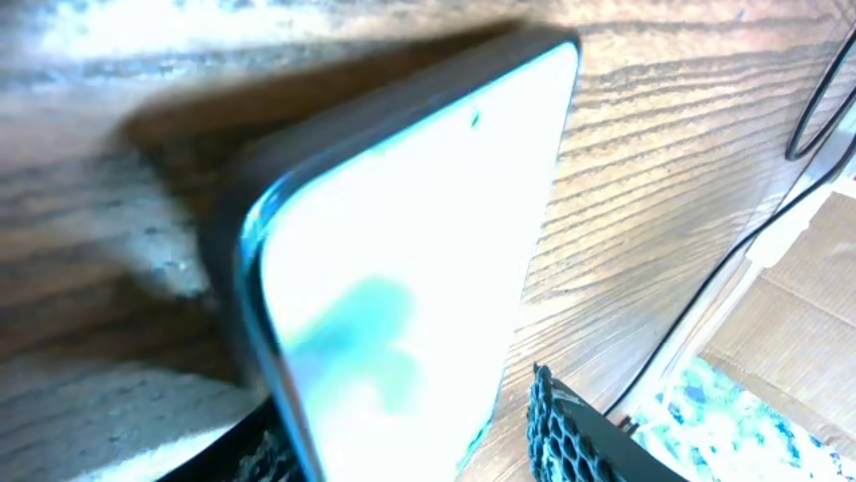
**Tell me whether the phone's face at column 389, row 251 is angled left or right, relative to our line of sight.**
right

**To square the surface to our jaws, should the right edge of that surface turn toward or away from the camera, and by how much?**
turn it toward the camera by 47 degrees

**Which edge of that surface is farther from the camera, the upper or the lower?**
the lower edge

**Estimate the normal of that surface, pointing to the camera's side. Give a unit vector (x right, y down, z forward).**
(0.72, 0.43, -0.55)

